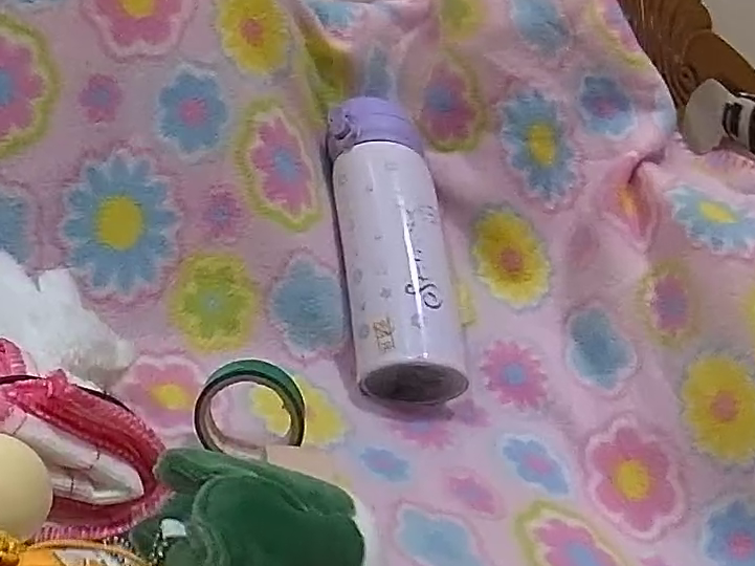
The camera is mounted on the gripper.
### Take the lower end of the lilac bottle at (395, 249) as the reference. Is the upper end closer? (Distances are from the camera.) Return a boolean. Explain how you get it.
Ends: upper (361, 97); lower (416, 405)
Axis, lower to upper (right, down, forward): x=-0.08, y=-0.86, z=0.50
Result: False

